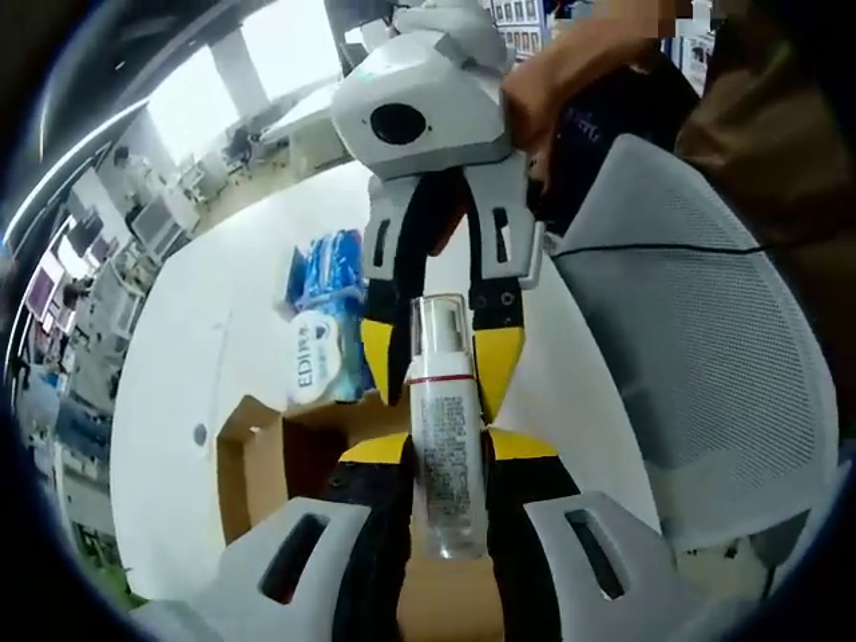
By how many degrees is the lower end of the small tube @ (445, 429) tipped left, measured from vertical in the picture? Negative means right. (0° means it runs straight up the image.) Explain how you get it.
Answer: Ends: lower (451, 559); upper (439, 295)
Result: -3
